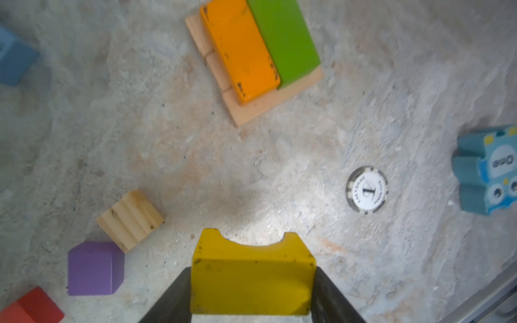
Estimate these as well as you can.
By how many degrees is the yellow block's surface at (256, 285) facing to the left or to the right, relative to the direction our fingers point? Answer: 2 degrees to the right
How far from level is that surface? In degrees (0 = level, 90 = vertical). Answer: 5 degrees
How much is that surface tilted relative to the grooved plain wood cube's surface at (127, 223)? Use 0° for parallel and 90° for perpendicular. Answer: 5 degrees
